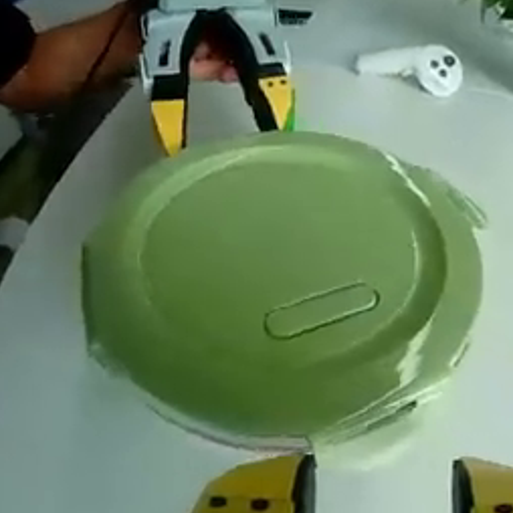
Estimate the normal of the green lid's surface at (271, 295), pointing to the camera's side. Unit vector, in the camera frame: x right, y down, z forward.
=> x=-0.04, y=-0.70, z=-0.71
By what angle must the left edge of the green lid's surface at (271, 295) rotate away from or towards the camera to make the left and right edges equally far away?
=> turn it towards the camera by 2 deg
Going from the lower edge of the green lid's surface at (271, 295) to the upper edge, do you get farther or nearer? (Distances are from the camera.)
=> farther
